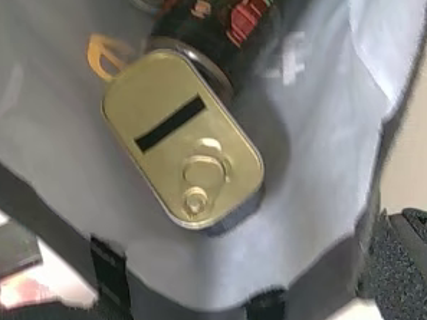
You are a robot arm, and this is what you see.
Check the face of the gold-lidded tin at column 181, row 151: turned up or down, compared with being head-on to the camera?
Up
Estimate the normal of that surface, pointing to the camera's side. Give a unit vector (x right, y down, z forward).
x=-0.13, y=-0.31, z=-0.94
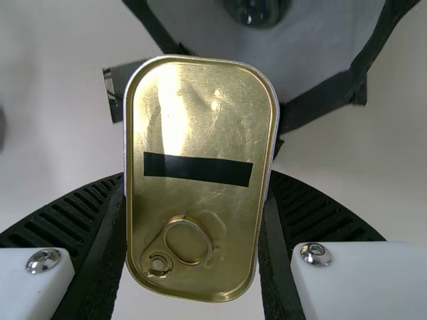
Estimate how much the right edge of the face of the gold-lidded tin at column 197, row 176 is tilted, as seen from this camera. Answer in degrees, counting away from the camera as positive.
-7
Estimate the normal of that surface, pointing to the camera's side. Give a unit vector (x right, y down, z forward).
x=-0.07, y=0.16, z=-0.98
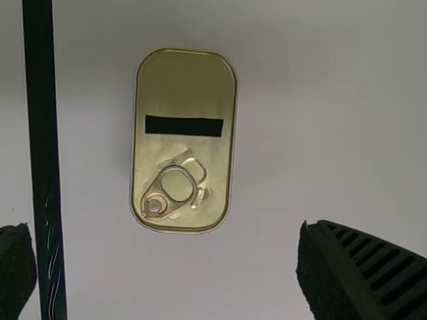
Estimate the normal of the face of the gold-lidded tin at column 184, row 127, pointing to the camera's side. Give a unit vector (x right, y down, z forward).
x=0.10, y=0.01, z=-1.00
